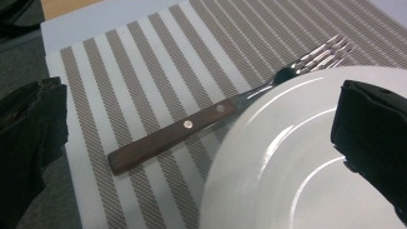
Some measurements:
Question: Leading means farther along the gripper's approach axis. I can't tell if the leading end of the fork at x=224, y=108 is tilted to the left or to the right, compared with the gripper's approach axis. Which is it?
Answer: Right

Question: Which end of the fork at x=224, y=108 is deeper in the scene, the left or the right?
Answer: Right

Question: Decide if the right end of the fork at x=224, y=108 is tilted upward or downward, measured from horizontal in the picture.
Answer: Up

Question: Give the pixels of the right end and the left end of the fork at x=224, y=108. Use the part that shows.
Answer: x=350, y=42 and x=110, y=167

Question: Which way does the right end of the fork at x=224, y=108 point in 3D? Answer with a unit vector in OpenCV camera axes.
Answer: (0.85, -0.44, 0.28)

